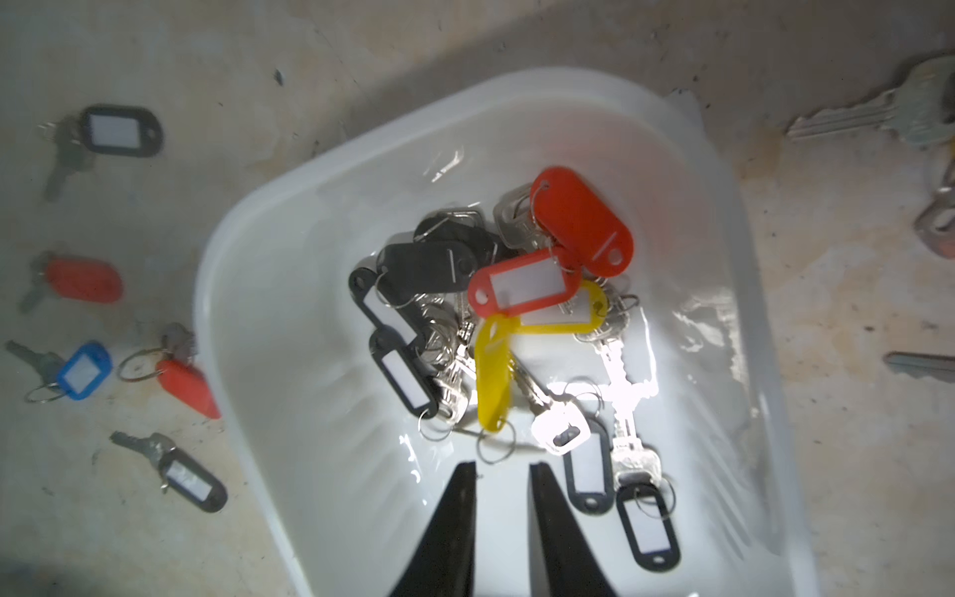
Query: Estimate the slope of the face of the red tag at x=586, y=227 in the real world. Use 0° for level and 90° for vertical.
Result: 8 degrees.
